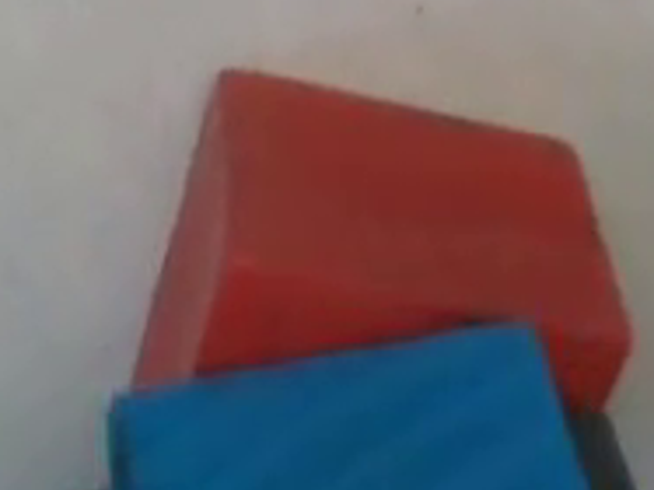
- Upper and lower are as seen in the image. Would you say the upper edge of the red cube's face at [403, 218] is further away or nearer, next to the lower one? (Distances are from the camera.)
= Further away
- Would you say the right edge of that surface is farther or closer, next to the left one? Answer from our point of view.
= Farther
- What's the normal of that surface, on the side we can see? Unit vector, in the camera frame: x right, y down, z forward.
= [0.26, -0.85, -0.45]
